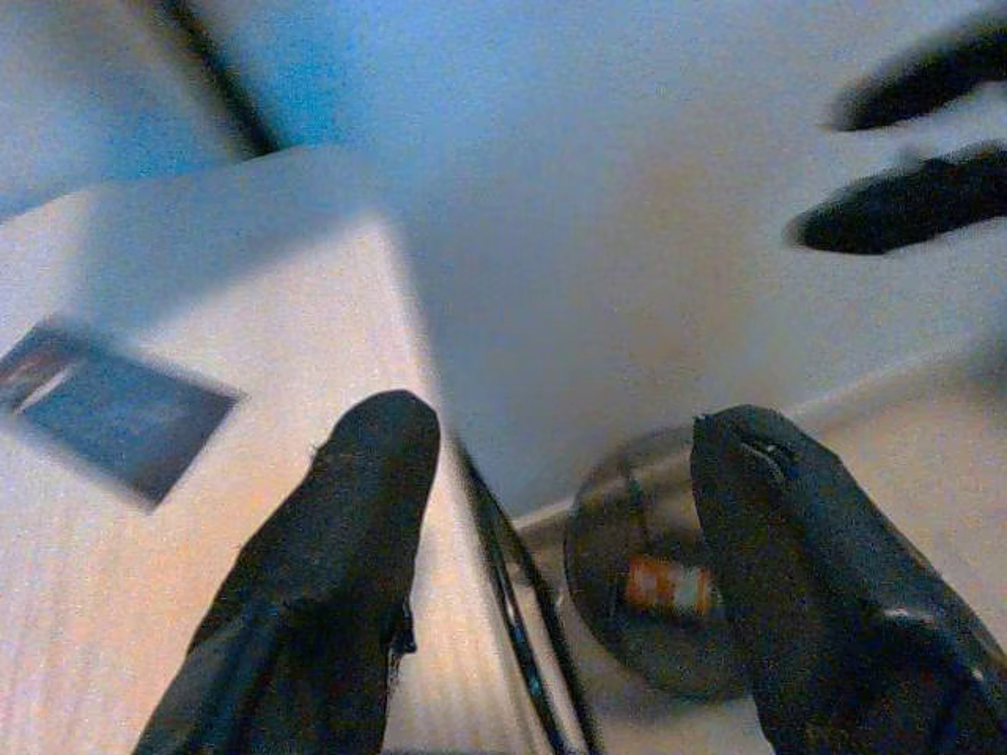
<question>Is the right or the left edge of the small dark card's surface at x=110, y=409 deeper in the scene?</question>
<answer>Left.</answer>
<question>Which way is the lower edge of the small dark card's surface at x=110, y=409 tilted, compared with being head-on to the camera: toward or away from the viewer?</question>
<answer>Toward.</answer>
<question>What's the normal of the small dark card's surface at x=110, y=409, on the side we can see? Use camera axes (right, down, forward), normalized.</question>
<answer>(-0.19, -0.62, -0.76)</answer>
